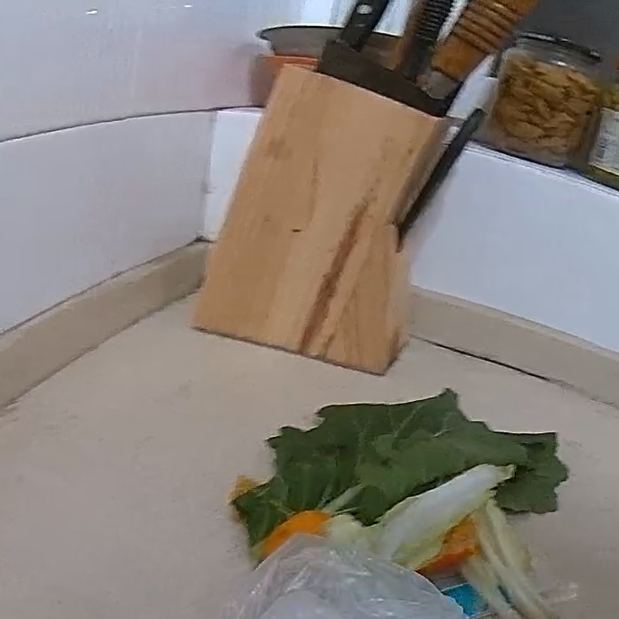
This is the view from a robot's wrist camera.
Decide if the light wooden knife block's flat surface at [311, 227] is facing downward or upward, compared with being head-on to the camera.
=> Down.
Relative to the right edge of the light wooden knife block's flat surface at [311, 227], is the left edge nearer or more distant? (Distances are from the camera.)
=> More distant.
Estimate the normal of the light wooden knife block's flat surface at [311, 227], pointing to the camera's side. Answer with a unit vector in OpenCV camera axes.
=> x=-0.33, y=0.29, z=-0.90
